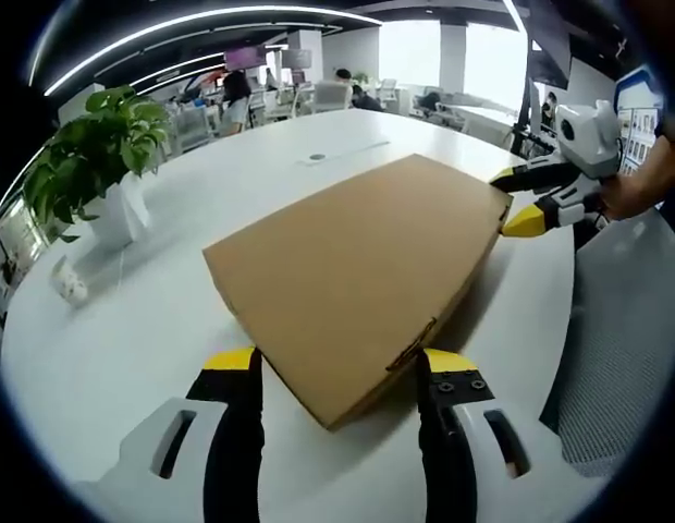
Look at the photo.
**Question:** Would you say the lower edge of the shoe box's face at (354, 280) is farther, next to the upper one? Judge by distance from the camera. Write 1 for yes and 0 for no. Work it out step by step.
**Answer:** Normal (right, down, forward): (-0.02, -0.68, -0.73)
Result: 0

